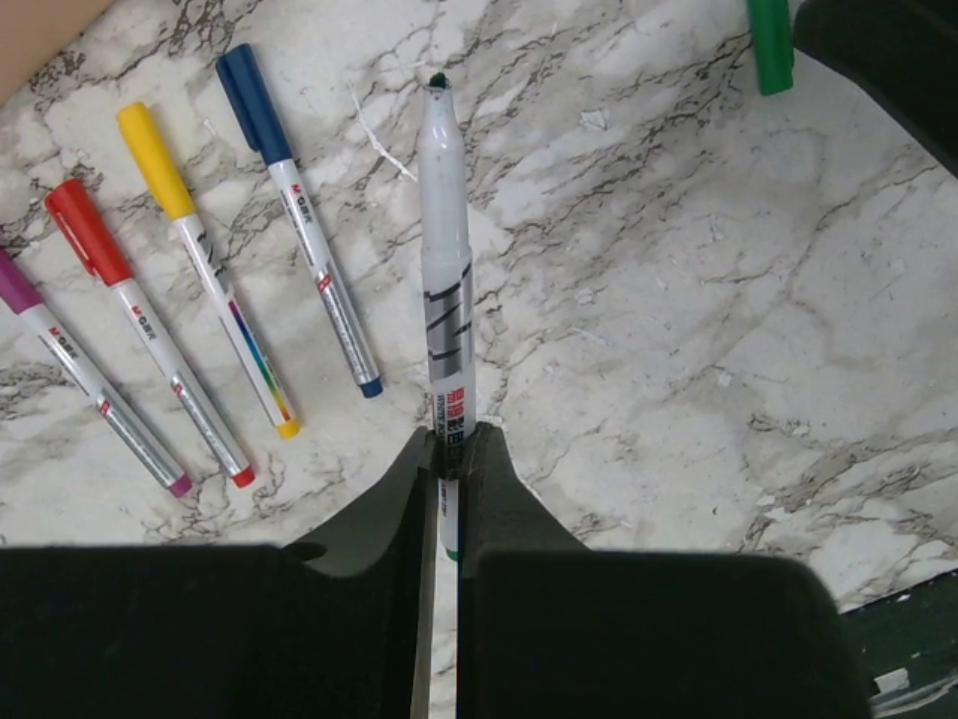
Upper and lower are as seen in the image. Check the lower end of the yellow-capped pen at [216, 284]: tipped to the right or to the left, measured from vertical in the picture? To the right.
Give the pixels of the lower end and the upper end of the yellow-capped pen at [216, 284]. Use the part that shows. [292, 437] and [128, 105]
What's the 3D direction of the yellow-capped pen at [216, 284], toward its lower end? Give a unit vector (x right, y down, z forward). (0.33, 0.90, 0.29)
